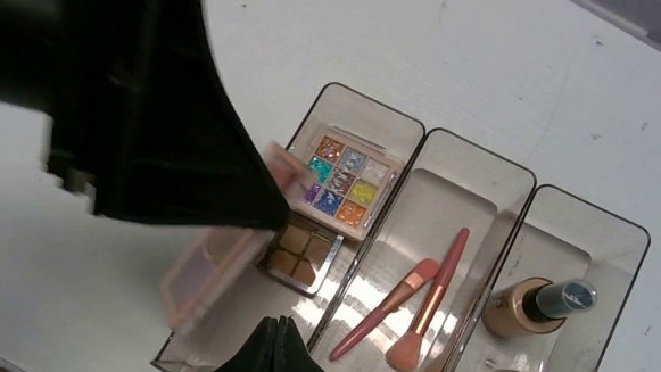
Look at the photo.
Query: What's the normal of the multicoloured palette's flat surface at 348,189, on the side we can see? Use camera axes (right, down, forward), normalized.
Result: [0.05, -0.42, -0.91]
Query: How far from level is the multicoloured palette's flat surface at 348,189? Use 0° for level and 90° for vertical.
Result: 2°
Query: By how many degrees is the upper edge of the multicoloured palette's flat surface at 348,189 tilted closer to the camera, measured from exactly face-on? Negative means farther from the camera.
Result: -24
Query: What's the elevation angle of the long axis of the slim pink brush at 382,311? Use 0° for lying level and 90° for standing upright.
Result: 1°
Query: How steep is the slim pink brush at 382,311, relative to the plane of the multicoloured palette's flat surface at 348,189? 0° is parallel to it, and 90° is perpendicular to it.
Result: 3°
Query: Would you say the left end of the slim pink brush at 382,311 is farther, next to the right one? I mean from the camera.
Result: no
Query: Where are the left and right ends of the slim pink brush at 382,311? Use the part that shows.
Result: 330,360 and 435,261
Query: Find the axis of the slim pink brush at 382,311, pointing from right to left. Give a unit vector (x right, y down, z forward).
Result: [-0.72, 0.64, -0.27]
